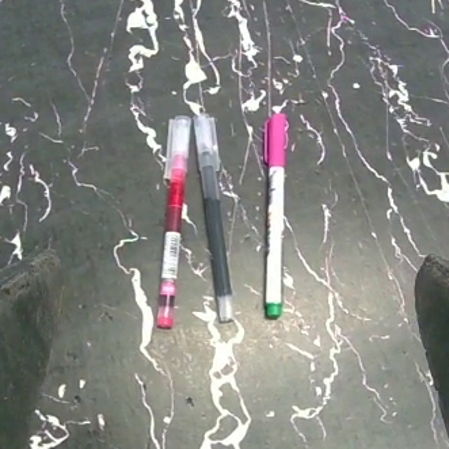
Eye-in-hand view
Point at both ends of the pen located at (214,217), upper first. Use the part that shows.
(203,114) and (225,322)
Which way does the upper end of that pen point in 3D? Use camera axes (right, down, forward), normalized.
x=-0.11, y=-0.94, z=0.31
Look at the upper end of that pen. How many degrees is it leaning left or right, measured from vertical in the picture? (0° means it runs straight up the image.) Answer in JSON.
{"direction": "left", "degrees": 6}
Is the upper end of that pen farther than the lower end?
yep
